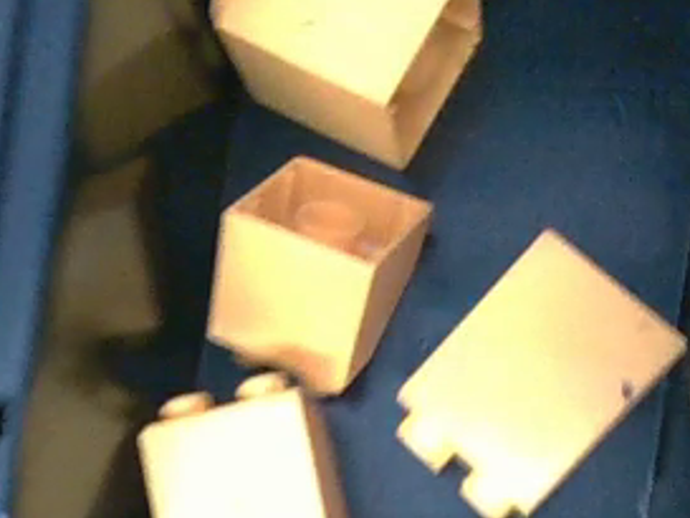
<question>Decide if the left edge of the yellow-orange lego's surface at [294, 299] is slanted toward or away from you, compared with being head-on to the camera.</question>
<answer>away</answer>
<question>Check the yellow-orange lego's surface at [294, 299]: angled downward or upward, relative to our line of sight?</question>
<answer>down</answer>
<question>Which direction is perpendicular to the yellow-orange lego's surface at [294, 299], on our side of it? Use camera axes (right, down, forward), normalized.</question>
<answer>[-0.38, 0.33, -0.86]</answer>
